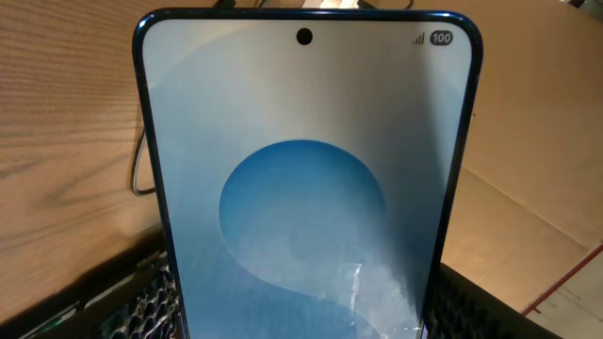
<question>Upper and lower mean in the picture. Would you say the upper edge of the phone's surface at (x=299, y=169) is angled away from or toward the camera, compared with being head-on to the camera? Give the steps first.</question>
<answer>Normal (right, down, forward): (-0.04, 0.34, -0.94)
Result: Toward</answer>
